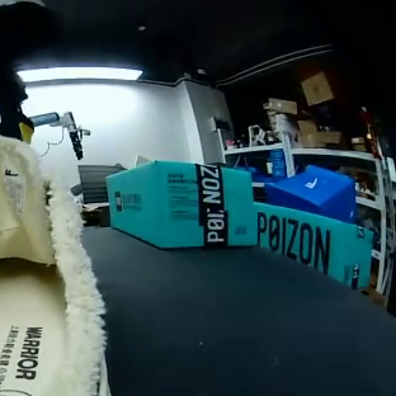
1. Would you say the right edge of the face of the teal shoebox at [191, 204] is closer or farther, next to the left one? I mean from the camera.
Farther.
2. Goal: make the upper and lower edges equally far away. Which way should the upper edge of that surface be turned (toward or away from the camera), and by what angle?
Turn it 3° away from the camera.
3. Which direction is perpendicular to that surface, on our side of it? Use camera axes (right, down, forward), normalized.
[0.55, 0.01, -0.83]
